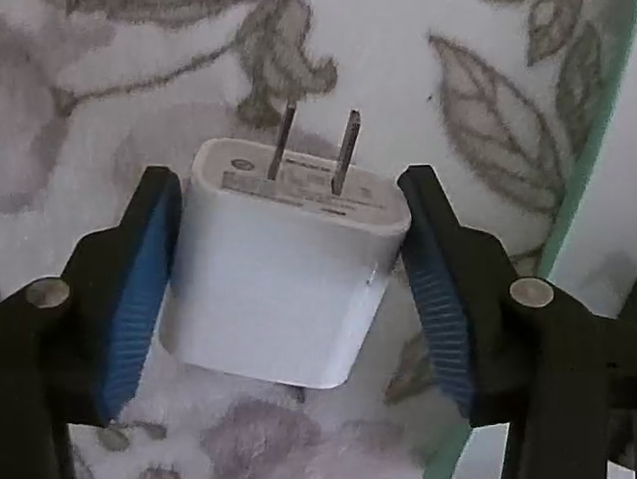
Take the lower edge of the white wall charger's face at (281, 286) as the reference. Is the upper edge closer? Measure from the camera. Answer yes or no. Yes
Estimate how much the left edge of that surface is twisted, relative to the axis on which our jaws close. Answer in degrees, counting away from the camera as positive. 3
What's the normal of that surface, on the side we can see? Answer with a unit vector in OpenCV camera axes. x=0.02, y=0.55, z=-0.83
